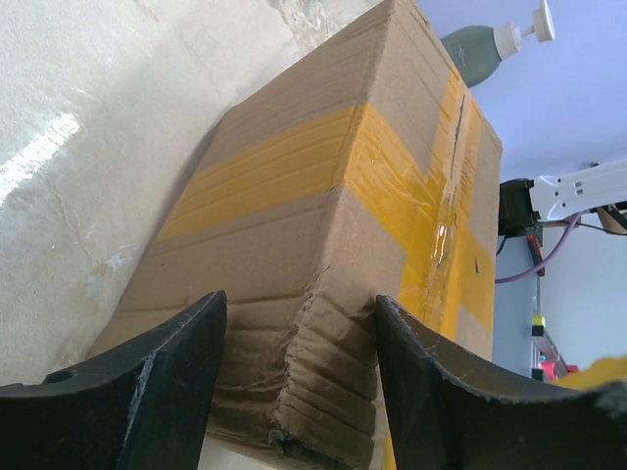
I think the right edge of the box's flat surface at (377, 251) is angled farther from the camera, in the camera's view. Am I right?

yes

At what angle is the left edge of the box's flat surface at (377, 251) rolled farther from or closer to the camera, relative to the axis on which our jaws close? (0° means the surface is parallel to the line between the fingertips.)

45 degrees closer to the camera

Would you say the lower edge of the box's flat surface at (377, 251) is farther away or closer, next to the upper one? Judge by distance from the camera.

closer

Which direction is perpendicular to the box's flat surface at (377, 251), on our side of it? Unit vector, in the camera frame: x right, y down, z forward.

x=0.70, y=-0.17, z=-0.69

